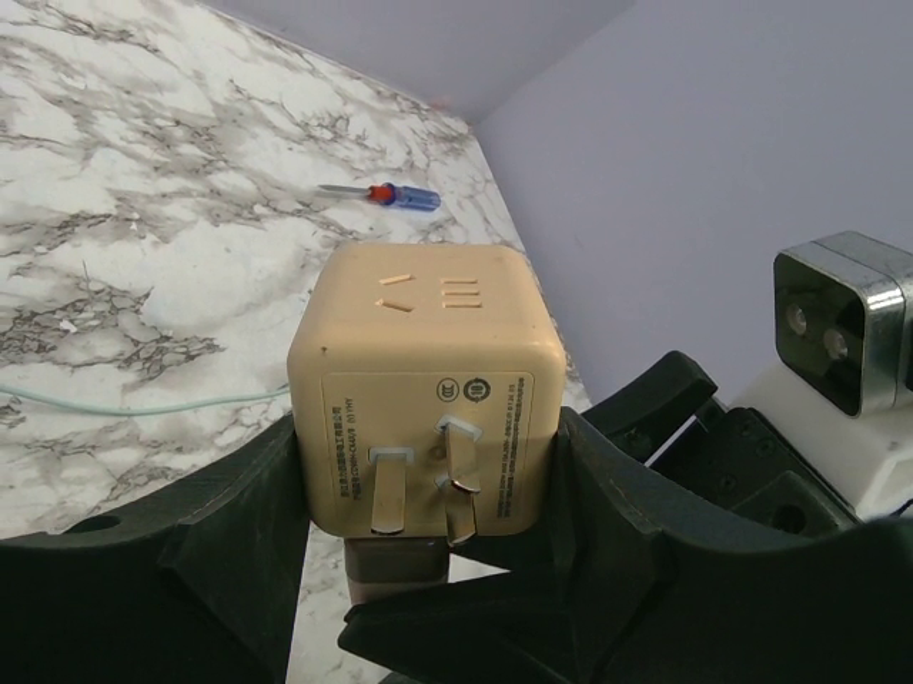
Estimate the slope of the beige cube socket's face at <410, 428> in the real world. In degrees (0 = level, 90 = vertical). 70 degrees
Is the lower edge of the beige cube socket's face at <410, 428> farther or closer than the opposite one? farther
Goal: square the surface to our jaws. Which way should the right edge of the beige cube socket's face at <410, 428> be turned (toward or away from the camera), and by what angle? turn it 4 degrees toward the camera
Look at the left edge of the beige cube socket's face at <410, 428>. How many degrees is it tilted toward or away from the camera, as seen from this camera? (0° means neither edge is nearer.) 0 degrees
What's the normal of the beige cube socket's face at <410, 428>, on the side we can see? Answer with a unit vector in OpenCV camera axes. x=0.07, y=0.47, z=-0.88
